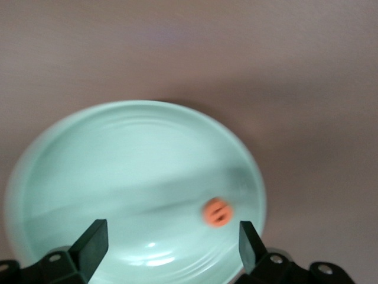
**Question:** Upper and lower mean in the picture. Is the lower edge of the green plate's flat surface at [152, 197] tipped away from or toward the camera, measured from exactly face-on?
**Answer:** away

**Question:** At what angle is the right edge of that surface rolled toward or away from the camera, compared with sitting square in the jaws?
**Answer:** away by 5°

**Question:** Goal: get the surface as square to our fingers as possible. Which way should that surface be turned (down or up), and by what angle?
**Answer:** turn it up by 10°

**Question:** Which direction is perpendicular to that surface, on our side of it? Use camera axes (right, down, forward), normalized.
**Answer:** x=0.09, y=0.28, z=-0.96

